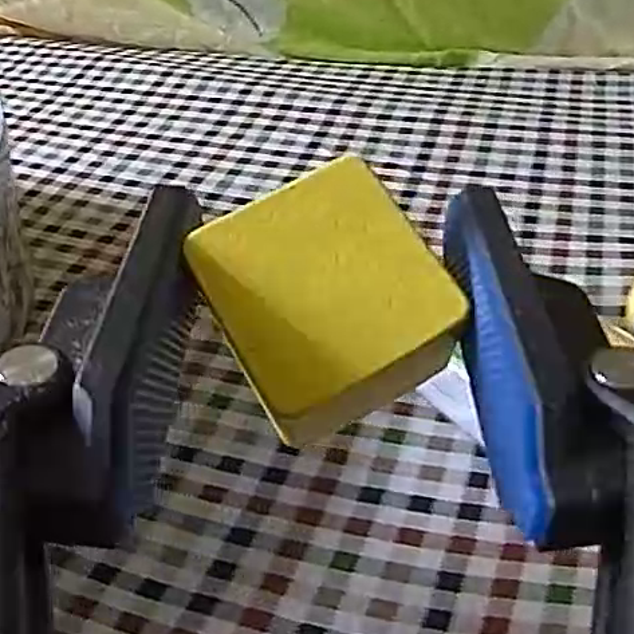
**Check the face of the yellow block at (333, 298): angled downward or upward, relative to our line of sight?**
up

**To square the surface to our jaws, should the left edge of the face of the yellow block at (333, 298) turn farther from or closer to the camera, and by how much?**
turn it 3 degrees closer to the camera

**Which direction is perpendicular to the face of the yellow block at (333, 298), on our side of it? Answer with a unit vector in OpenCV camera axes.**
(-0.05, -0.29, -0.96)

